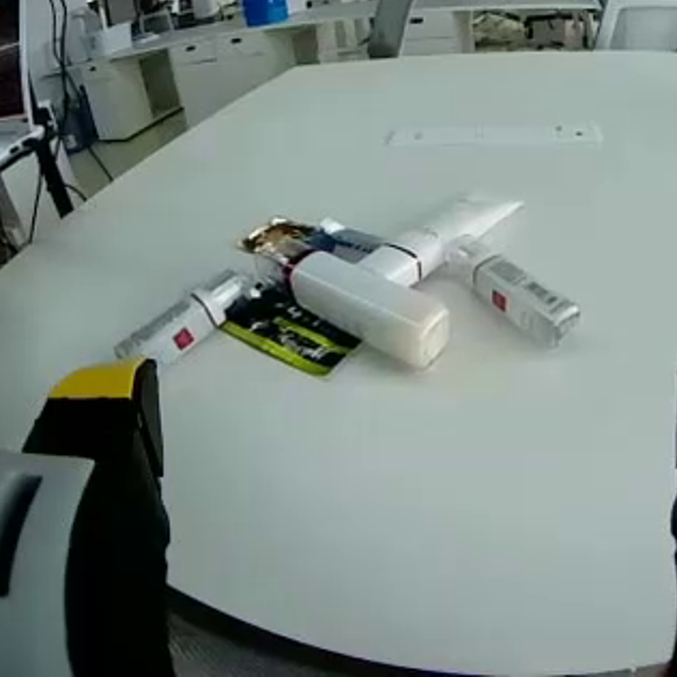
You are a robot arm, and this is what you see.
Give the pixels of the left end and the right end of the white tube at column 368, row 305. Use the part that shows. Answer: column 291, row 266 and column 447, row 341
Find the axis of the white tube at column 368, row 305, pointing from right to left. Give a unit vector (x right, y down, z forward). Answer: [-0.72, -0.41, 0.55]
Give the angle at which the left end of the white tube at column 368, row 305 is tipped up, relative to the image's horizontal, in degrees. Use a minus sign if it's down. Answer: 26
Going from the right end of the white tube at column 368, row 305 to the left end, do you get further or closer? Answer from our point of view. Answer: Further
